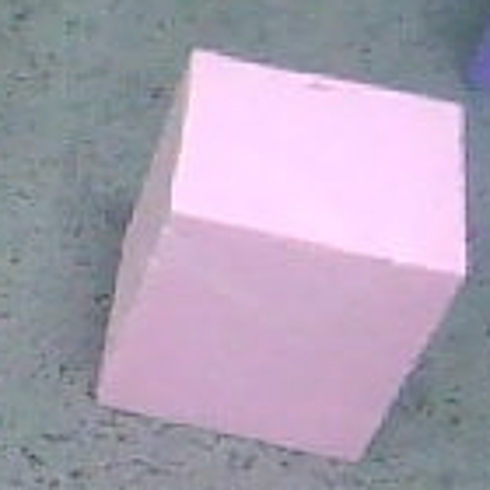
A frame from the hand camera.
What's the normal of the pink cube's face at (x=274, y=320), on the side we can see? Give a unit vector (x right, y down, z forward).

(-0.06, 0.62, -0.78)

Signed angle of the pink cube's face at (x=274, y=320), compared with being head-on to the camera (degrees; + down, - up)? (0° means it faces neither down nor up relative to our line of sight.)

41

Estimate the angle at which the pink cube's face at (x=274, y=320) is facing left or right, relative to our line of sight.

4° left.

